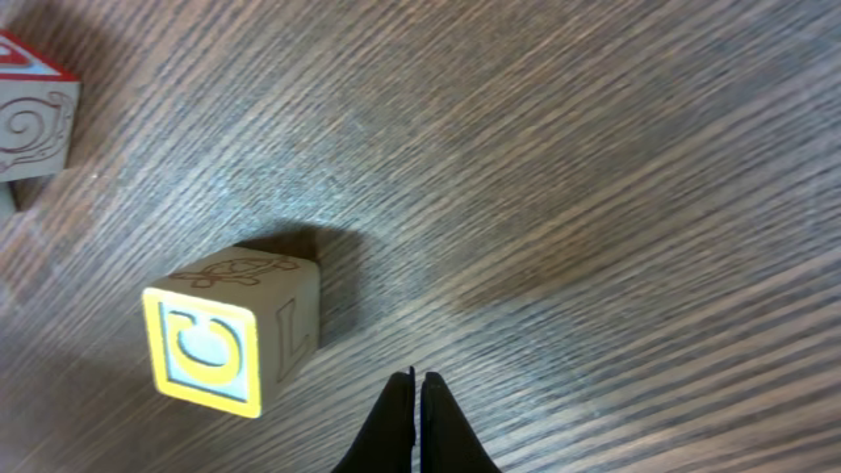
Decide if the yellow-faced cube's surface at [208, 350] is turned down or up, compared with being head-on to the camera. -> Down.
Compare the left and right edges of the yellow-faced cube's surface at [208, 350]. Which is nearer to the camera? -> Right.
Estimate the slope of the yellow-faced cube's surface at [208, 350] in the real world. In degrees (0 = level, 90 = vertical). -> 1°.
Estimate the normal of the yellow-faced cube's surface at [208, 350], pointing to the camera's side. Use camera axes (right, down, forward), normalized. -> [-0.24, 0.28, -0.93]
